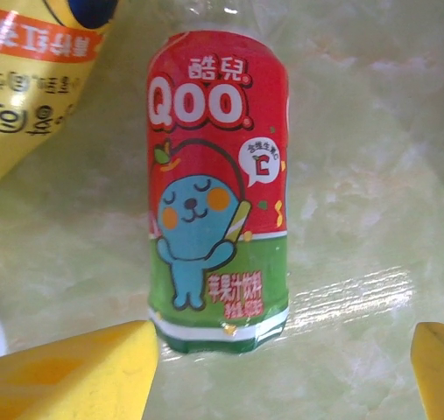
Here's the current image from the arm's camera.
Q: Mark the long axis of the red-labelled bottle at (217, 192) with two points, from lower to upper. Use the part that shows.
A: (217, 353) and (219, 24)
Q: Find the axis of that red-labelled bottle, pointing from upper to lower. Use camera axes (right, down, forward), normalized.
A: [0.00, 1.00, 0.06]
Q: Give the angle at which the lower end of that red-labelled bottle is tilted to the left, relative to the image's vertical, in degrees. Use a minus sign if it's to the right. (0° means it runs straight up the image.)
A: 0
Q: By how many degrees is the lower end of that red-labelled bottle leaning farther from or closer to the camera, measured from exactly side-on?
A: 1 deg farther
